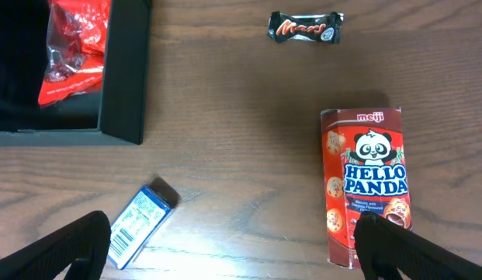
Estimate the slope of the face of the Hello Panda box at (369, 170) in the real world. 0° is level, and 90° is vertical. 8 deg
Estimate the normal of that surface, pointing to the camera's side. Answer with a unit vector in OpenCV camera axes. [-0.17, -0.15, -0.98]
